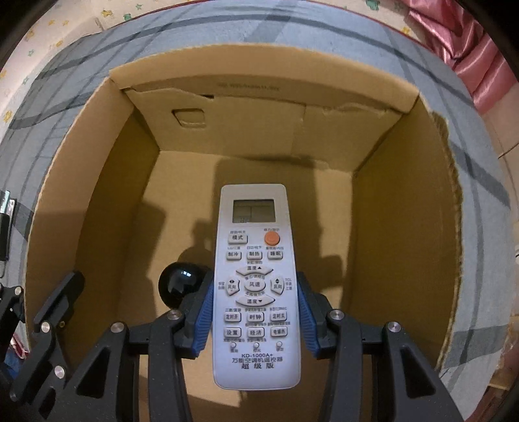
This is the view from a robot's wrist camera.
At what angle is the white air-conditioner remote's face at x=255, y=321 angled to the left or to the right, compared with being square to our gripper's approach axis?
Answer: 4 degrees left.
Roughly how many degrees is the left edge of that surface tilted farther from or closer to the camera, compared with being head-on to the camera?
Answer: 3 degrees farther.
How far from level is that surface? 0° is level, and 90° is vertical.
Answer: 15 degrees.
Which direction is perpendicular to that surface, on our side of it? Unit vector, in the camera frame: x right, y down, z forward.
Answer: [-0.04, -0.53, -0.85]
